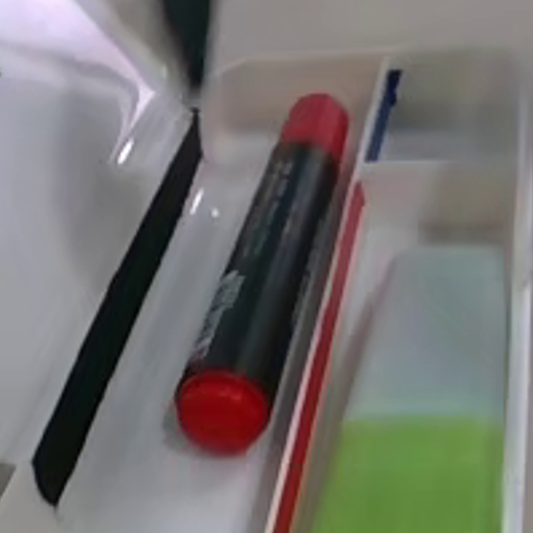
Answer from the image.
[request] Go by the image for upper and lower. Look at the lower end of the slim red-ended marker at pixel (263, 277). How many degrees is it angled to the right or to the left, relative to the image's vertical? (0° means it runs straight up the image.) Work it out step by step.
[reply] Ends: lower (205, 449); upper (325, 94)
Result: 19 degrees left.
